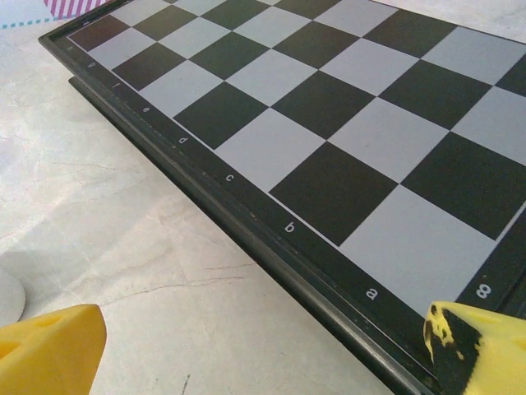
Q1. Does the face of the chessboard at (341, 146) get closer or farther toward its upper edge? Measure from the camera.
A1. farther

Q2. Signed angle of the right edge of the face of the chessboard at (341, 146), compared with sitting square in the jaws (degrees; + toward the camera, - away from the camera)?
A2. 8

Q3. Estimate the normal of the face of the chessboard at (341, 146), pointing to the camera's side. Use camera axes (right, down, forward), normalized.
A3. [-0.14, -0.56, -0.82]

